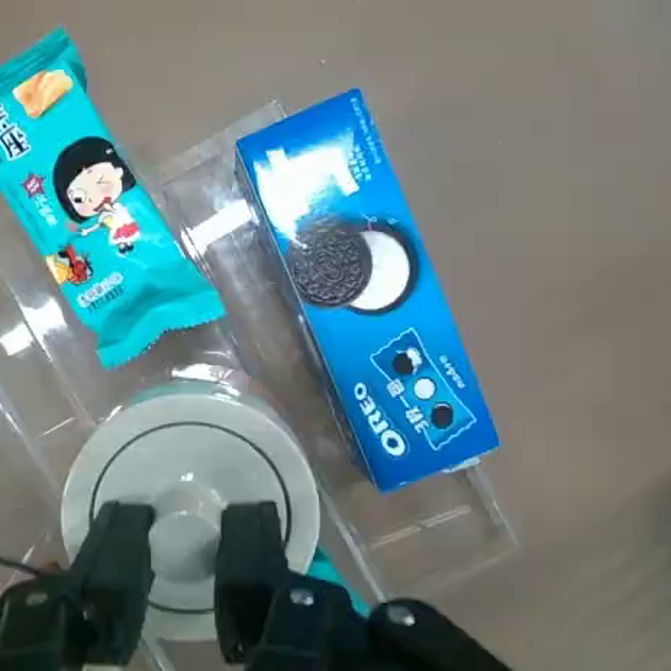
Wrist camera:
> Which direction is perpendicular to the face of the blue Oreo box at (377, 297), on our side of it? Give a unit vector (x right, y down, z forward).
x=0.19, y=0.03, z=-0.98
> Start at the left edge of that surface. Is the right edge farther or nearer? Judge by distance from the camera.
farther
